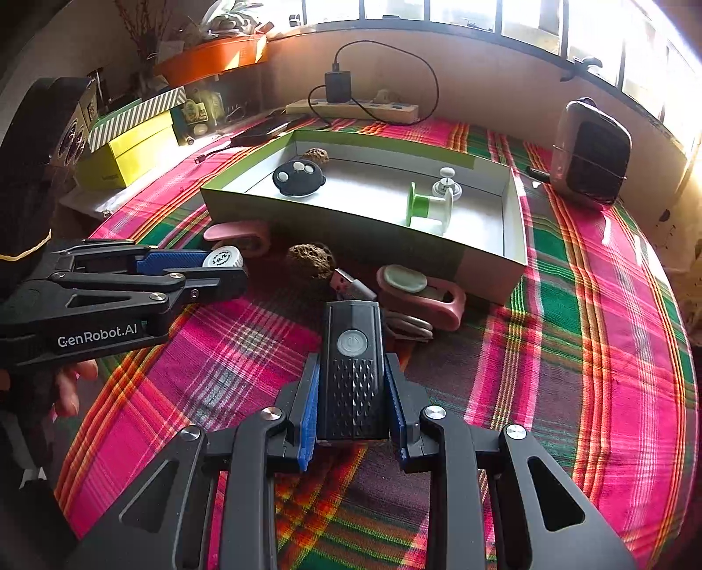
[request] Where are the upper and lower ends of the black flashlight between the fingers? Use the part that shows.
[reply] (350,300) and (353,445)
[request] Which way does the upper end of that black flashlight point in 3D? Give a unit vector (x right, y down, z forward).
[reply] [-0.02, -0.75, 0.66]
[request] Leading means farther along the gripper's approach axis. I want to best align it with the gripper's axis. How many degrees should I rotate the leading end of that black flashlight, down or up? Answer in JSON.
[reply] {"turn": "down", "degrees": 36}
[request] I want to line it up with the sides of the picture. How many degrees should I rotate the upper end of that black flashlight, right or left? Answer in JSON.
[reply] {"turn": "right", "degrees": 1}
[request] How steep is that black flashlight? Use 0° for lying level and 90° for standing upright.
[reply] 0°.
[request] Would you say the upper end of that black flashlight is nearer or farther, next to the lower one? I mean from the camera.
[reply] Farther.
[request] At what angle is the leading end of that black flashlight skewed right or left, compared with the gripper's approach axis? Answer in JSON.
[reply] {"direction": "left", "degrees": 1}
